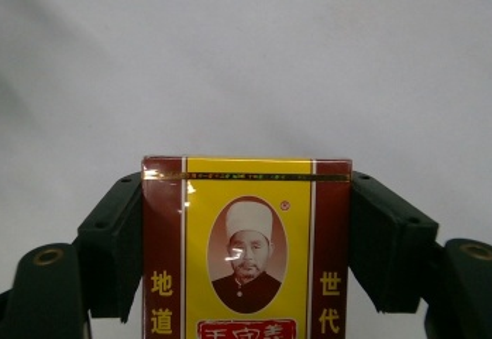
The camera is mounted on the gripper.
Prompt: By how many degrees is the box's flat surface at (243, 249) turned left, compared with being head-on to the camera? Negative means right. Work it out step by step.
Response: Normal (right, down, forward): (0.11, 0.00, -0.99)
Result: -6

